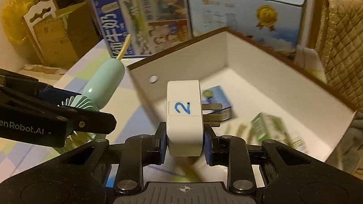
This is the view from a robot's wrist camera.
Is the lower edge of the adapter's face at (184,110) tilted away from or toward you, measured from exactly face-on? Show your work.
Normal (right, down, forward): (-0.06, -0.51, -0.86)
Result: Toward.
